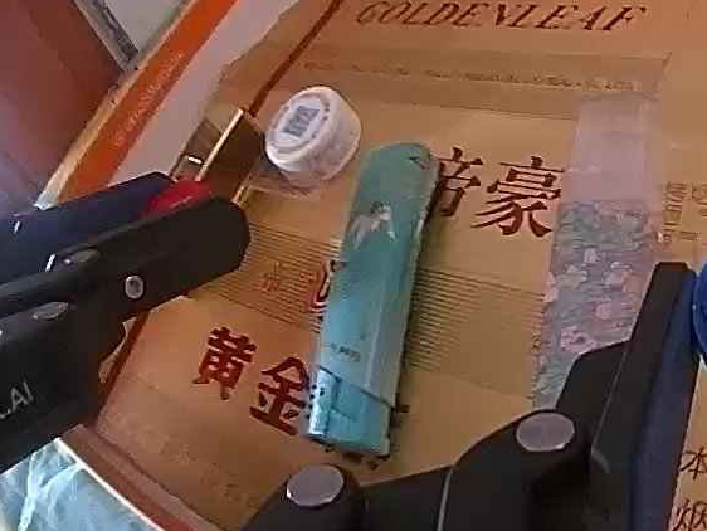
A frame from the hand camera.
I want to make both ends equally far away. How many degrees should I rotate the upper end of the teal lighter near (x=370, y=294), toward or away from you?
turn it 24 degrees toward me

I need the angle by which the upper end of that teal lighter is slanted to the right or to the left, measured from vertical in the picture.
10 degrees right

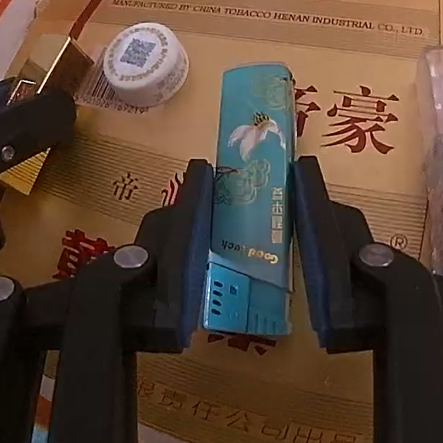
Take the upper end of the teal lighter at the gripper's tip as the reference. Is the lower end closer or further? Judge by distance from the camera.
closer

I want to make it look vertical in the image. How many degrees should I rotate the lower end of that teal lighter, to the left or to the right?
turn it 2 degrees right

